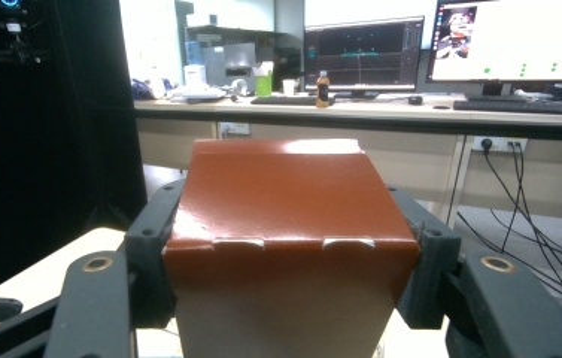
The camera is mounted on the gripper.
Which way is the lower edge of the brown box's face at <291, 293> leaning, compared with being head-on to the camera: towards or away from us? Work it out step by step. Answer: Normal (right, down, forward): [0.12, 0.55, -0.83]
Result: Away.
